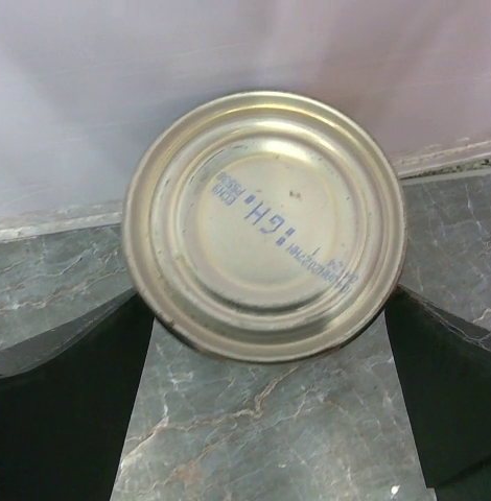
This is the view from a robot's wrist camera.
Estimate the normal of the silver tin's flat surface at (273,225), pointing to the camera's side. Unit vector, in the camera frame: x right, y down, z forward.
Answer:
[-0.04, -0.19, -0.98]
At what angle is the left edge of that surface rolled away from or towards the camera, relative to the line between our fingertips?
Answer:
Towards by 1°.
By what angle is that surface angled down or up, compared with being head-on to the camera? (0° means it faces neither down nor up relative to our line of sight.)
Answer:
Up by 14°.
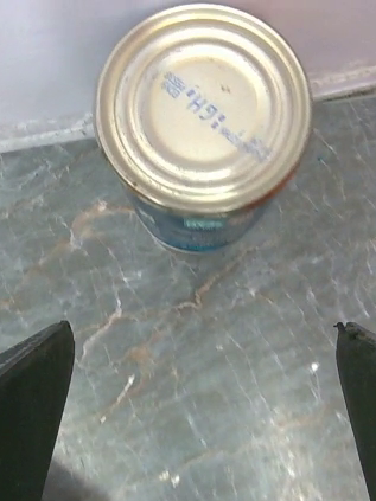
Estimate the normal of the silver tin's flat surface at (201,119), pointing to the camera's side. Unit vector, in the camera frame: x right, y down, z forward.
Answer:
[-0.03, -0.13, -0.99]
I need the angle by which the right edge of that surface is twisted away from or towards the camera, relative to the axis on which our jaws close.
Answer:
0°.
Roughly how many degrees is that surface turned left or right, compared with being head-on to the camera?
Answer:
0°.
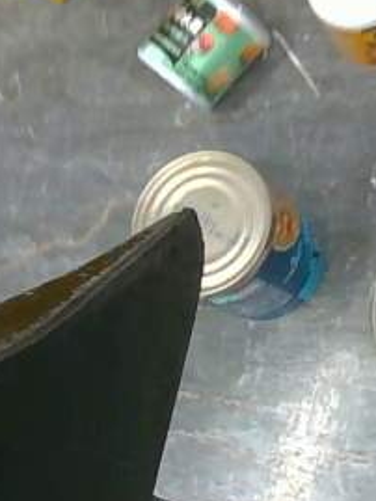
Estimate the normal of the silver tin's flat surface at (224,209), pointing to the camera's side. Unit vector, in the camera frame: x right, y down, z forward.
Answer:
[-0.44, -0.18, -0.88]
